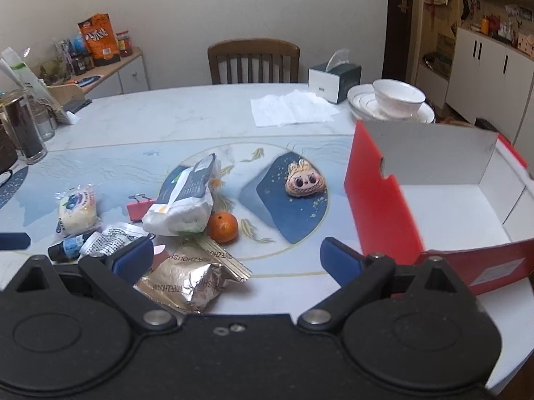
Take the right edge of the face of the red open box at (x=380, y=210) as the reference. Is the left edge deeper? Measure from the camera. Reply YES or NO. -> YES
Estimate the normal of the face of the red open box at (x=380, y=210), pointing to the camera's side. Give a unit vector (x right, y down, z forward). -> [-1.00, -0.01, 0.01]
